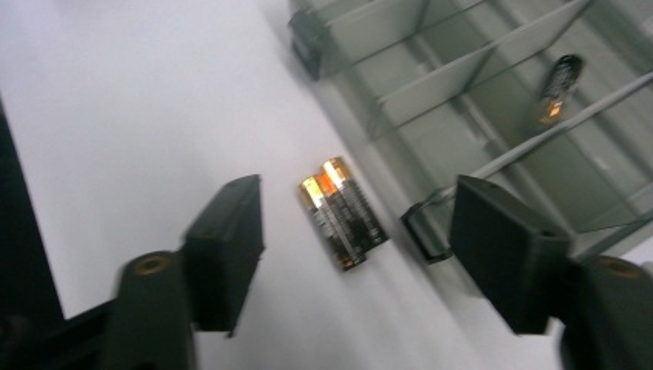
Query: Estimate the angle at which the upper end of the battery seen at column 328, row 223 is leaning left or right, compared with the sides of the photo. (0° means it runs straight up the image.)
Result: left by 33 deg
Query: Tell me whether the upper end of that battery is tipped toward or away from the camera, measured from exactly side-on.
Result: away
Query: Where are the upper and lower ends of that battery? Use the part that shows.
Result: column 301, row 181 and column 356, row 265
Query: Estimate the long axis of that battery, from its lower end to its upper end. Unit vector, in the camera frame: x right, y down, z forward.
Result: [-0.54, -0.79, 0.30]
